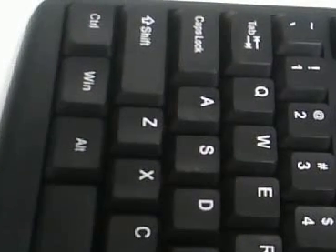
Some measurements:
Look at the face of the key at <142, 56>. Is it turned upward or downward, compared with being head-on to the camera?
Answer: upward
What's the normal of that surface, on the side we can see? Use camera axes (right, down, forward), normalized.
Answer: (0.01, -0.50, -0.87)
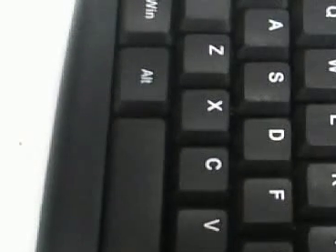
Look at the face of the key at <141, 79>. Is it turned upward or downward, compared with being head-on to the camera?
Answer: upward
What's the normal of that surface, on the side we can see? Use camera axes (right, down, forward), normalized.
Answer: (-0.23, -0.39, -0.89)
